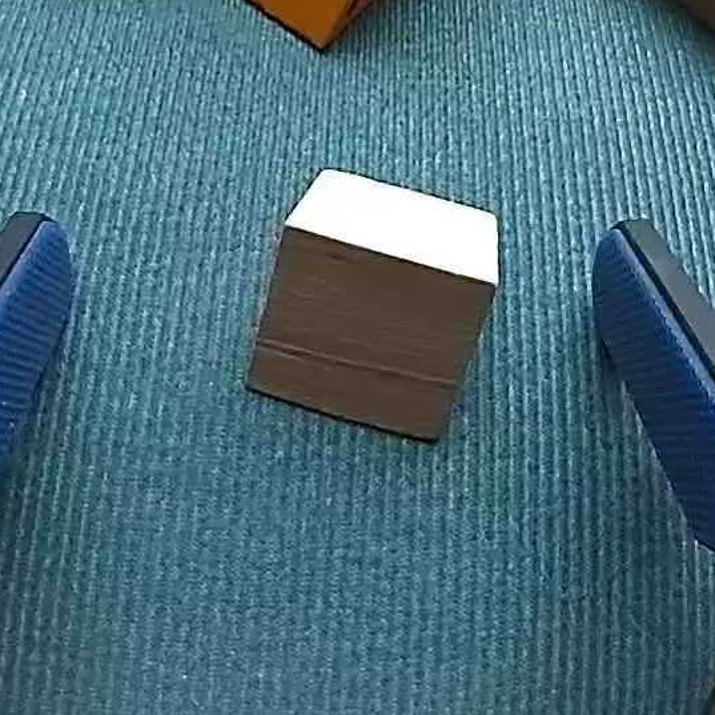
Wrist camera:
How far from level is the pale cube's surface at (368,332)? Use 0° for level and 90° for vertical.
47 degrees
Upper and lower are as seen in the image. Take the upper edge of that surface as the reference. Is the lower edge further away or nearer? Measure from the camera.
Further away
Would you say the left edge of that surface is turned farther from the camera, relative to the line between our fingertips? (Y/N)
Y
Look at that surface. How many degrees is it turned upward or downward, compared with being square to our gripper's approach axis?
8 degrees up
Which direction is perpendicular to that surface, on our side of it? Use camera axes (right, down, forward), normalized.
x=-0.15, y=0.52, z=-0.84
